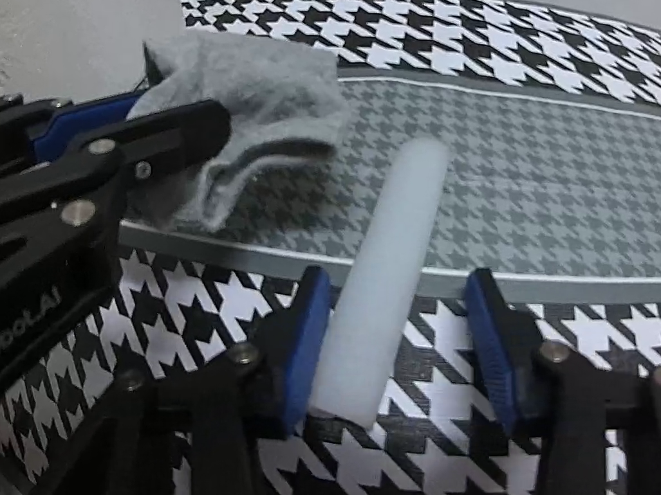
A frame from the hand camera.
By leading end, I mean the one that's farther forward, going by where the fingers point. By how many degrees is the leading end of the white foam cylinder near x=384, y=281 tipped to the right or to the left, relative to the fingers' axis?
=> Right by 19 deg.
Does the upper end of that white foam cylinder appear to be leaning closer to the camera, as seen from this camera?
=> No.
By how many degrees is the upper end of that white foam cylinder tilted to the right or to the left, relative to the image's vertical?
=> Right by 18 deg.
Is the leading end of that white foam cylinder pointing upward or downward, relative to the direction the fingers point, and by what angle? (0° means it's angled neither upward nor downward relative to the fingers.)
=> Up by 37 deg.
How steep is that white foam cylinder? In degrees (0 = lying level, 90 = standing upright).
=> 2 deg.
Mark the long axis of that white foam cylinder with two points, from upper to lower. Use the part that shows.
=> x=429, y=137 and x=338, y=422
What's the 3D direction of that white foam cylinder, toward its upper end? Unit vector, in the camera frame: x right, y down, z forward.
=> [0.35, -0.85, 0.40]
